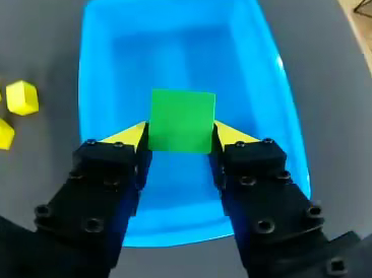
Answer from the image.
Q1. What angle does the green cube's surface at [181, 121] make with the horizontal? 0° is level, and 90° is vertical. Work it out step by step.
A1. Normal (right, down, forward): [0.01, 0.21, -0.98]
Up: [0.03, -0.03, -1.00]
Result: 14 deg

